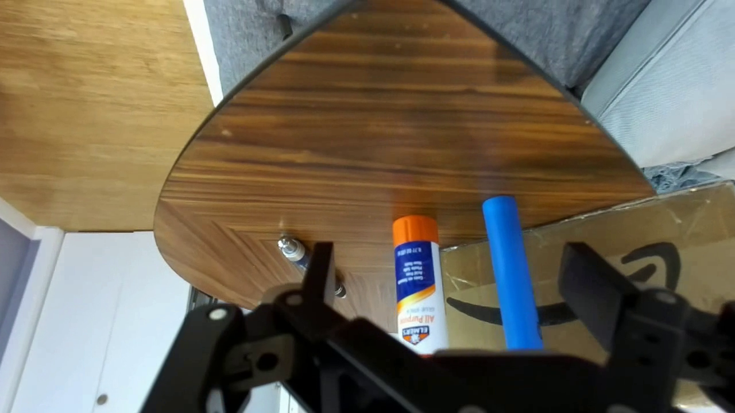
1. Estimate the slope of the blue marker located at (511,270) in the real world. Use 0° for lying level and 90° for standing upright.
89°
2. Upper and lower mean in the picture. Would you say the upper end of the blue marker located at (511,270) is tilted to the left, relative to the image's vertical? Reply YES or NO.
YES
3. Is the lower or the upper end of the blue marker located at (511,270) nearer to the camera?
Lower
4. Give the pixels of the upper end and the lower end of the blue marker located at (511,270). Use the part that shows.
(497,196) and (526,350)
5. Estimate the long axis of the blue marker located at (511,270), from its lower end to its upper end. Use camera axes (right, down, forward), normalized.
[-0.03, -0.90, 0.44]
